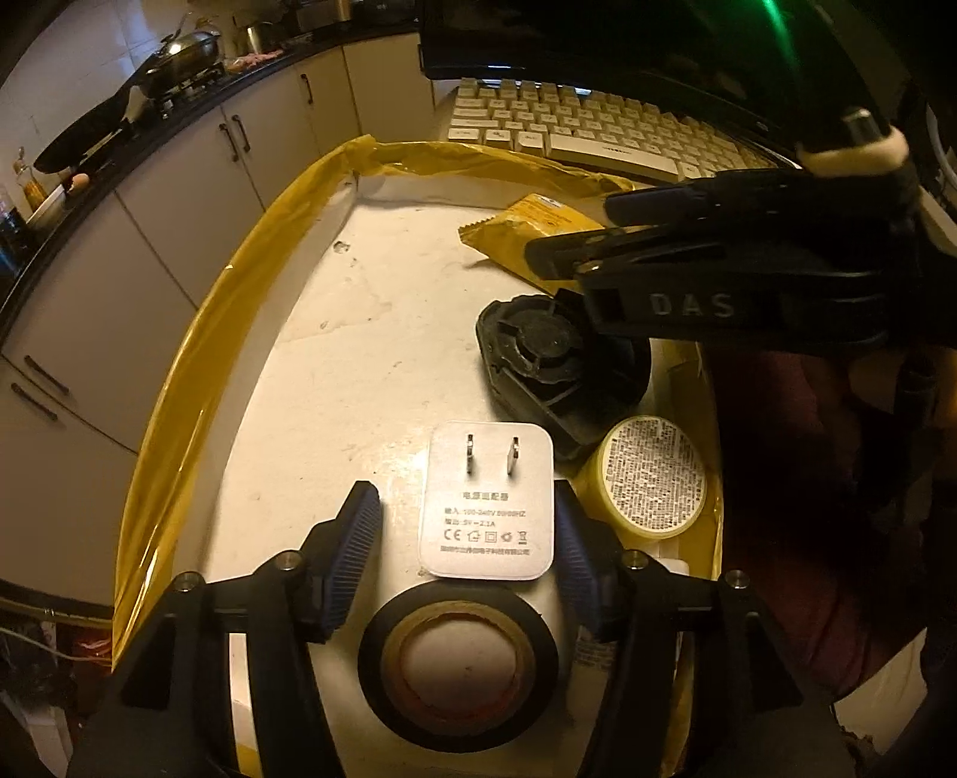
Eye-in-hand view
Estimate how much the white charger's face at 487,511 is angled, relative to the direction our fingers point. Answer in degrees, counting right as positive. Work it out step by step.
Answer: Normal (right, down, forward): [0.01, -0.48, -0.88]
Fingers: [-0.06, -0.25, 0.97]
Result: -4
